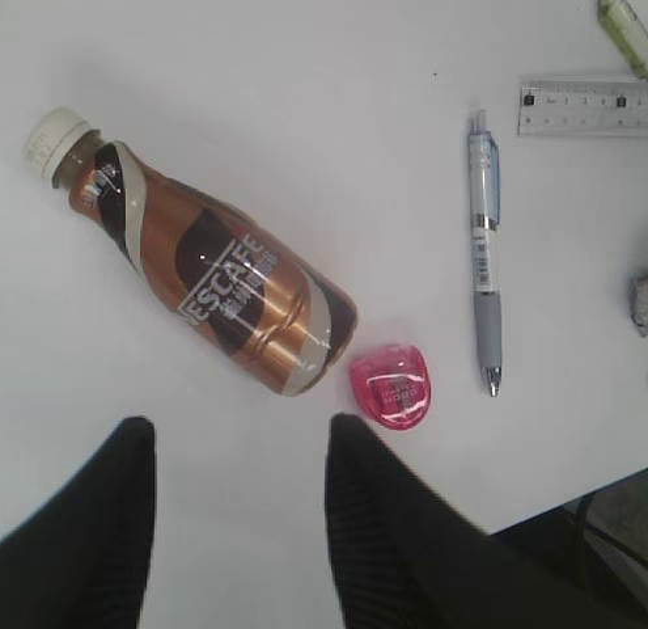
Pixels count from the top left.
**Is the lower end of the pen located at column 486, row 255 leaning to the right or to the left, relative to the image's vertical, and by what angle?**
1 degree right

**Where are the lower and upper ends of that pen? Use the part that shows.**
column 489, row 396 and column 483, row 111

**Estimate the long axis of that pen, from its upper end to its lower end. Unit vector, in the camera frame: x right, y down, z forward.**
[0.03, 1.00, 0.08]

